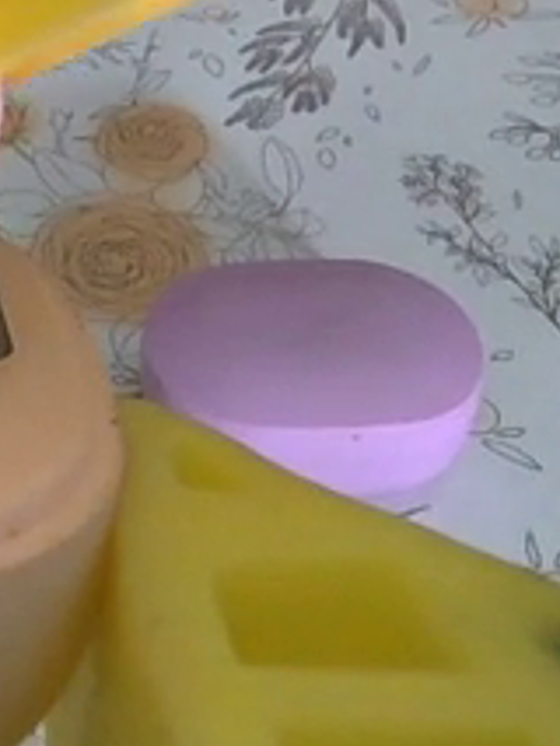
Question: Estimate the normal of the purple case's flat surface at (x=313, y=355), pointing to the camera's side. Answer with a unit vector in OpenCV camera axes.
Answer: (0.09, -0.63, -0.77)

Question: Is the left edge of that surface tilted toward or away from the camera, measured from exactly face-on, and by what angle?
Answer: toward by 8°

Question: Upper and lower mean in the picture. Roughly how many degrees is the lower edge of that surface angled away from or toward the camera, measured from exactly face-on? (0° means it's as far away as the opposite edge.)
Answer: toward by 40°

